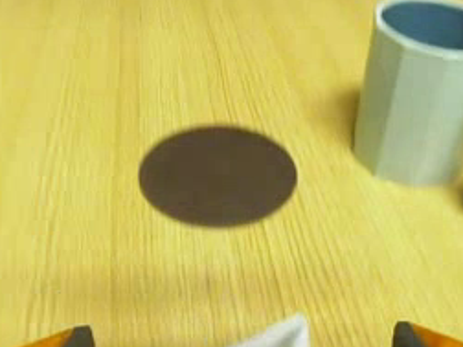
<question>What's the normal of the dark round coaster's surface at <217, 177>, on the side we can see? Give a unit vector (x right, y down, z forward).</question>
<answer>x=0.04, y=-0.70, z=-0.71</answer>
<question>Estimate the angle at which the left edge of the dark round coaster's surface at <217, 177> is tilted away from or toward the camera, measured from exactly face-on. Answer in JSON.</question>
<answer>{"direction": "toward", "degrees": 2}</answer>
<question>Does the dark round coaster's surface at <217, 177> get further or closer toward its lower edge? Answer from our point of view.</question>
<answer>closer</answer>
